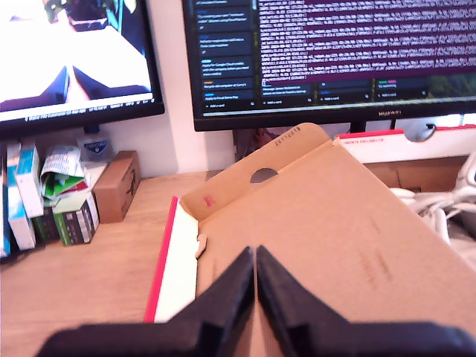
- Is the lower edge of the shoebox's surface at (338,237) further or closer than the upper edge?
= Closer
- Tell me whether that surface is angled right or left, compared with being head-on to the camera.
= Left
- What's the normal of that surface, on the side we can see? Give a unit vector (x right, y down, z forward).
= [-0.56, -0.76, -0.33]
